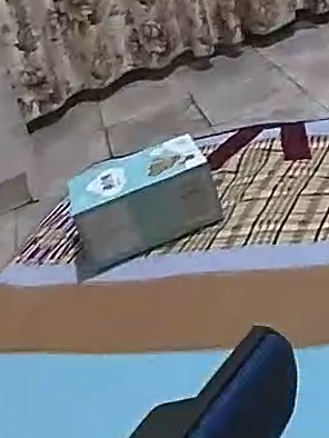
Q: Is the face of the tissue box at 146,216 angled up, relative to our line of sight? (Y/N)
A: N
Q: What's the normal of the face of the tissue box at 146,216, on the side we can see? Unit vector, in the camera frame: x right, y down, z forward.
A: x=0.15, y=0.32, z=-0.93
